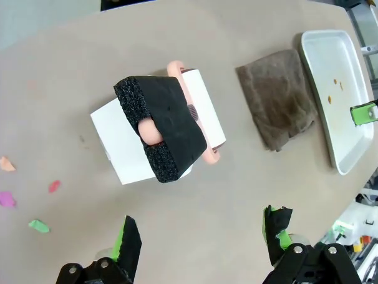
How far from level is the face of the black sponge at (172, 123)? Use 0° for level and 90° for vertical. 46 degrees
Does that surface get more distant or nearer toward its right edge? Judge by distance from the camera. more distant
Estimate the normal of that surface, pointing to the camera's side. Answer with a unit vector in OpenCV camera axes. (0.86, -0.35, -0.37)
